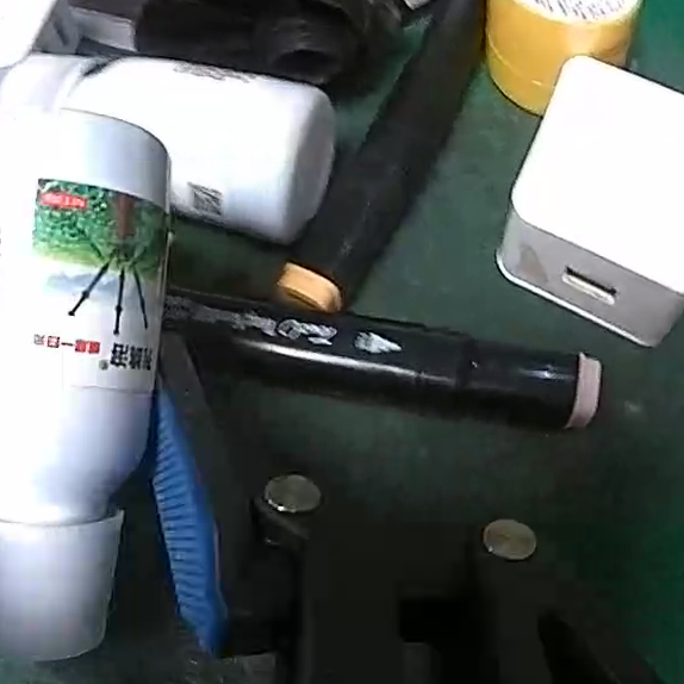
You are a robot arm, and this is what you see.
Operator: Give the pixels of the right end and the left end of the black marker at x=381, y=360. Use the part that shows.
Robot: x=598, y=402 and x=162, y=309
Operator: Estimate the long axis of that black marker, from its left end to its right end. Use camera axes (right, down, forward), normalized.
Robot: [0.97, 0.23, -0.04]
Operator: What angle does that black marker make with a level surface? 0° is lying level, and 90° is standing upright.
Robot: 3°
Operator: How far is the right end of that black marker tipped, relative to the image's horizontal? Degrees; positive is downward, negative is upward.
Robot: 12
